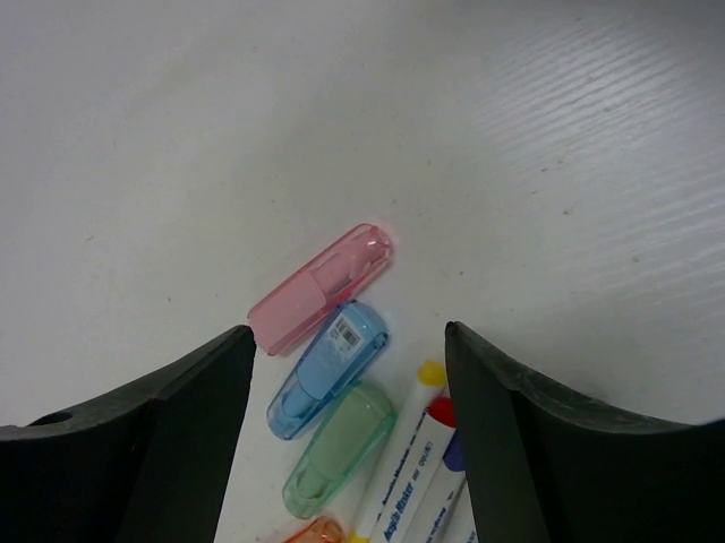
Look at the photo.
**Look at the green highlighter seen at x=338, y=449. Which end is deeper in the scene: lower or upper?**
lower

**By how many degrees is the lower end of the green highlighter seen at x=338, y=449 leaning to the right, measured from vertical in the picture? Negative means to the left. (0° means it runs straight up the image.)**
-37

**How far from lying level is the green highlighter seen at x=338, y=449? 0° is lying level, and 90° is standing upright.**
3°

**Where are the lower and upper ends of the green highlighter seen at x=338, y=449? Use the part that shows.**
x=290, y=512 and x=382, y=391

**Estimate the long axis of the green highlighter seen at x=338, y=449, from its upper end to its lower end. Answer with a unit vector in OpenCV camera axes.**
[-0.48, 0.78, 0.40]

